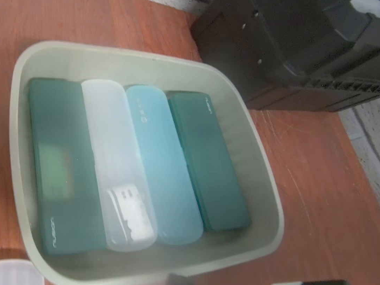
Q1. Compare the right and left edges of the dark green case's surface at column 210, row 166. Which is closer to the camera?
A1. left

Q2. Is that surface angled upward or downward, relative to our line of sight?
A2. up

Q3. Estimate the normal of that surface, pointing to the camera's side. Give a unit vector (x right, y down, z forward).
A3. [0.63, -0.34, -0.70]

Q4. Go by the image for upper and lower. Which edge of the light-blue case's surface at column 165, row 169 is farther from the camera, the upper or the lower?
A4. upper

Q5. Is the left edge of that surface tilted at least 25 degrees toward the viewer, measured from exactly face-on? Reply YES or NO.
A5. YES

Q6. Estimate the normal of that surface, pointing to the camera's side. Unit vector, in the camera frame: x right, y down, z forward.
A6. [0.67, -0.34, -0.66]

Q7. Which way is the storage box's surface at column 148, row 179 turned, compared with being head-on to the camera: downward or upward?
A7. up

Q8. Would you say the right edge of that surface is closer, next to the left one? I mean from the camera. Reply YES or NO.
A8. NO

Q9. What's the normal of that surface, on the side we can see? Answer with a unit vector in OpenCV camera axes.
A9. [0.63, -0.36, -0.69]

